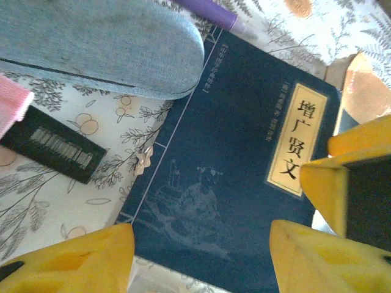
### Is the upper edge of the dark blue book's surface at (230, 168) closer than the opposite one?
No.

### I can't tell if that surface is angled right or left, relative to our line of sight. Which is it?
Right.

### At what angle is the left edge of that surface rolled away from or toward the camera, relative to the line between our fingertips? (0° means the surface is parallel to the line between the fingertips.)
17° toward the camera.

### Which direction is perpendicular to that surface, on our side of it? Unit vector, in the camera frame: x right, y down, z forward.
[0.27, -0.25, -0.93]

